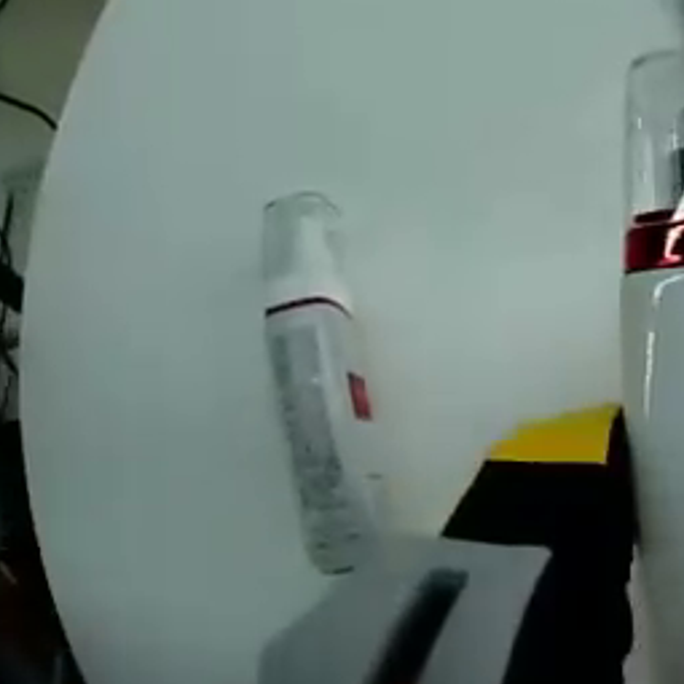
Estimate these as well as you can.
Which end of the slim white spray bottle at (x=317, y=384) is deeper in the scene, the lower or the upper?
the upper end
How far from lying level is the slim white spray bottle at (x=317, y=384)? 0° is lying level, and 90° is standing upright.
1 degree
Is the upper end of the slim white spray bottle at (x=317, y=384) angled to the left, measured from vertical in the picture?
yes
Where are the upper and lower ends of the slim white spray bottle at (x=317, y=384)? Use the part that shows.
(x=303, y=193) and (x=364, y=570)
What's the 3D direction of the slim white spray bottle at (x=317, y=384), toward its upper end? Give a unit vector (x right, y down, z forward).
(-0.10, -0.95, 0.31)
